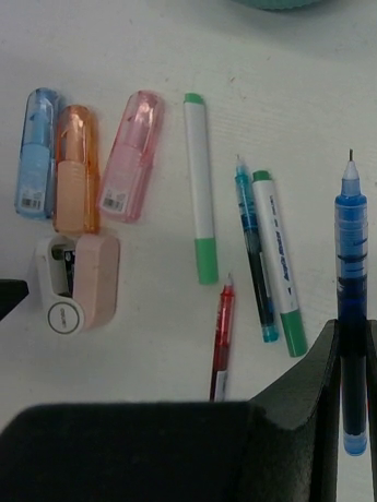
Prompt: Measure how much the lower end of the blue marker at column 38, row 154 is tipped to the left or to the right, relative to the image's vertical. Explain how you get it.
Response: Ends: lower column 33, row 218; upper column 42, row 87
Result: 4° left

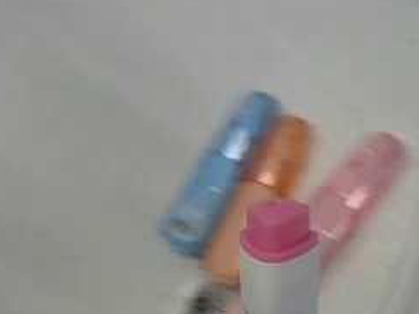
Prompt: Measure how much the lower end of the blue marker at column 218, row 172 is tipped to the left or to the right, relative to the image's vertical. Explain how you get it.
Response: Ends: lower column 176, row 251; upper column 262, row 89
Result: 28° left

